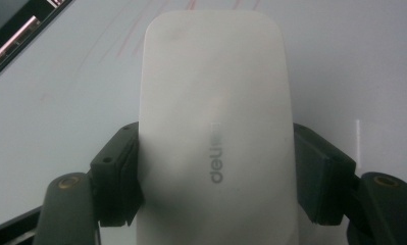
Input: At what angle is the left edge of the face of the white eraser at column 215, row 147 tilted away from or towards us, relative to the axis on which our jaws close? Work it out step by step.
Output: Normal (right, down, forward): [0.04, -0.16, -0.99]
Line between the fingertips: [1.00, 0.00, 0.06]
Result: 1 deg away from us
